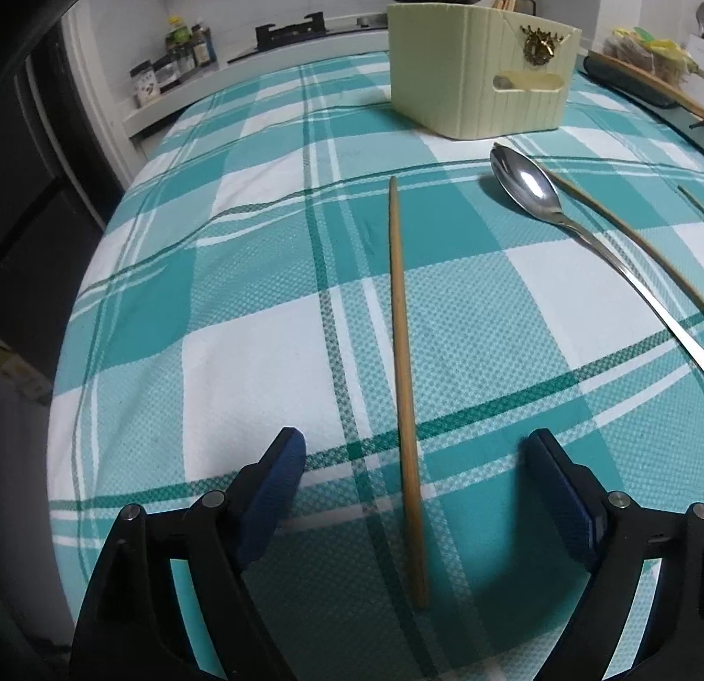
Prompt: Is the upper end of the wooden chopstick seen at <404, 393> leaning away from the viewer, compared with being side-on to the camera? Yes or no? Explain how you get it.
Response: Ends: upper <392, 176>; lower <420, 607>
Axis, lower to upper (right, down, forward): x=0.02, y=-0.86, z=0.51
Result: yes

